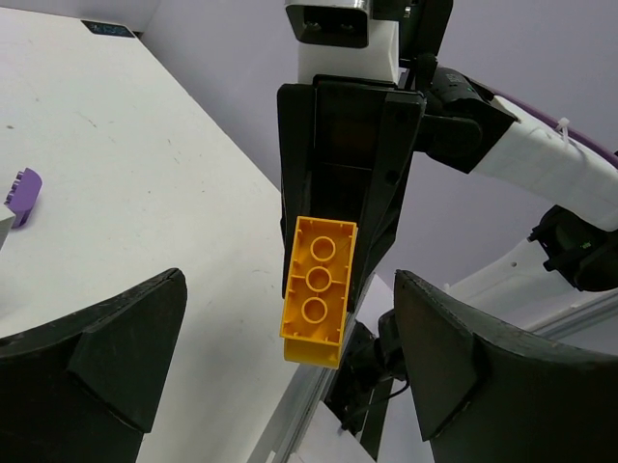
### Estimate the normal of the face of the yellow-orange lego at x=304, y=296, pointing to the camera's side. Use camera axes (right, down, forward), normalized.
x=-0.13, y=-0.22, z=-0.97

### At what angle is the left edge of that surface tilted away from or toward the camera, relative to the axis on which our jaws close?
8 degrees away from the camera

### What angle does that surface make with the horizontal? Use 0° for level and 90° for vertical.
59 degrees

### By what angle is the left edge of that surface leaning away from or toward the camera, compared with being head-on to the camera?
8 degrees away from the camera

